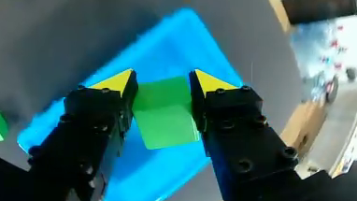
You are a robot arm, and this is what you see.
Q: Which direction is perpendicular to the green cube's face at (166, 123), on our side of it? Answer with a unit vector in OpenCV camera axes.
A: x=0.05, y=0.53, z=-0.85
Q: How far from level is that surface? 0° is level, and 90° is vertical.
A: 27 degrees.
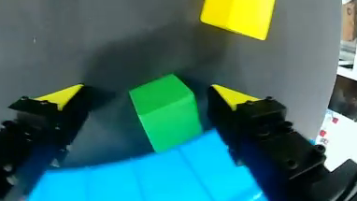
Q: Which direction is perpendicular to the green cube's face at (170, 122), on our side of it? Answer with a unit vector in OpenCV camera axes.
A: x=0.33, y=0.47, z=-0.82
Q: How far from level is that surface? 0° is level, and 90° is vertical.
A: 1 degree.
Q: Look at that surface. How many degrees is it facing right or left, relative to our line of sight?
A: Right by 21 degrees.
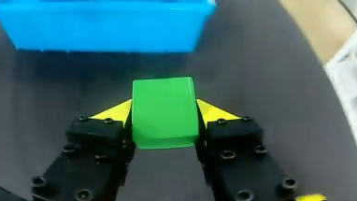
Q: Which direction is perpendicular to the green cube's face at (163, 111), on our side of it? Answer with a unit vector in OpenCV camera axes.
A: x=0.04, y=-0.39, z=-0.92
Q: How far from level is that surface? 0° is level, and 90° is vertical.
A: 7 degrees.
